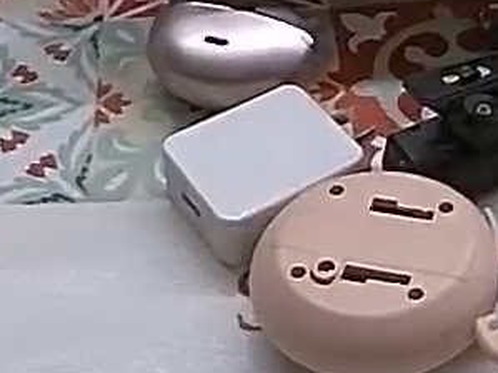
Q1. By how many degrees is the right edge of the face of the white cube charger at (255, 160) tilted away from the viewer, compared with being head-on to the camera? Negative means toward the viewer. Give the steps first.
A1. Normal (right, down, forward): [-0.03, -0.66, -0.75]
Result: -2

